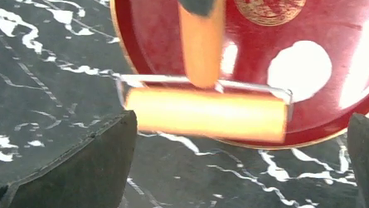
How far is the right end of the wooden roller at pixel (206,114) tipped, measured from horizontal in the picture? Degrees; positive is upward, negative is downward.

-5

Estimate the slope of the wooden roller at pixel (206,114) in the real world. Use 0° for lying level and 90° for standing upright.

1°

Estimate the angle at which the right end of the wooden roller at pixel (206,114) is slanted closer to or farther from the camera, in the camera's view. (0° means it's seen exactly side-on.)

8° closer

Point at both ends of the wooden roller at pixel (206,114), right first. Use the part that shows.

(286,121) and (124,106)

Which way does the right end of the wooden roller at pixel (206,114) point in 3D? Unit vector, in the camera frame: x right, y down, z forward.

x=0.98, y=0.10, z=-0.19

